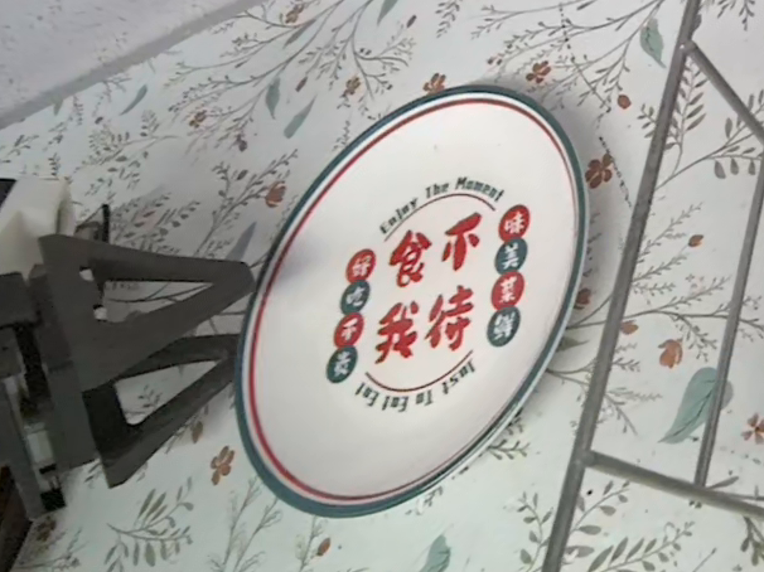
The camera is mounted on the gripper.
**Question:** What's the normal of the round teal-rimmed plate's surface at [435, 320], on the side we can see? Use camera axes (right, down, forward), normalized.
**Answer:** [-0.67, -0.37, -0.64]

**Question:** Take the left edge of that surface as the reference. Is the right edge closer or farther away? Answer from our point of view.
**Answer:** closer

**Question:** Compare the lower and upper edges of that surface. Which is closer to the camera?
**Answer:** the lower edge

